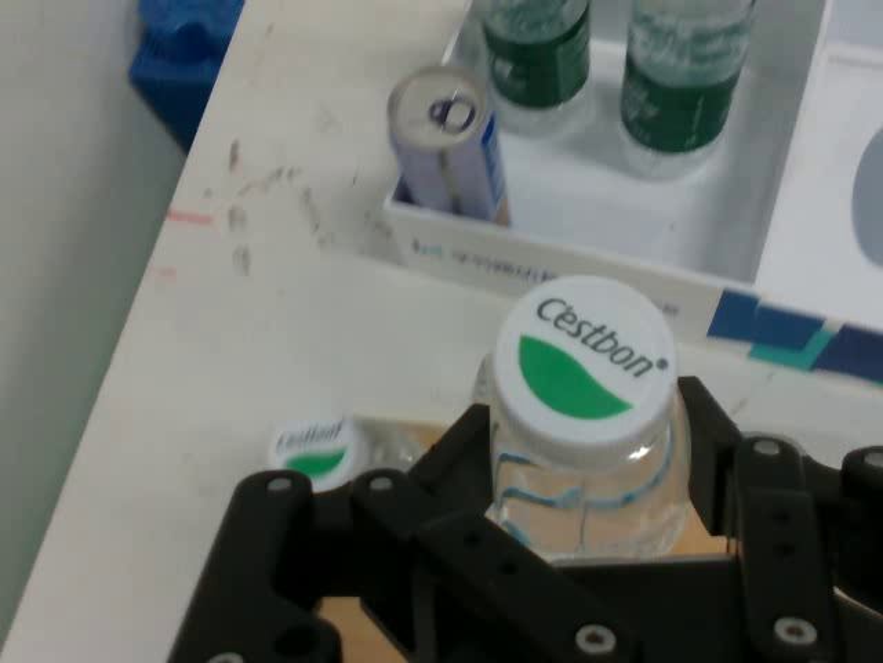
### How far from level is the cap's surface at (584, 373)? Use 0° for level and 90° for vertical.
13 degrees

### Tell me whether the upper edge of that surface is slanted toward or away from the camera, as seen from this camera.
away from the camera

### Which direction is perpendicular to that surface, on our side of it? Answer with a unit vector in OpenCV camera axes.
[-0.13, -0.57, -0.81]

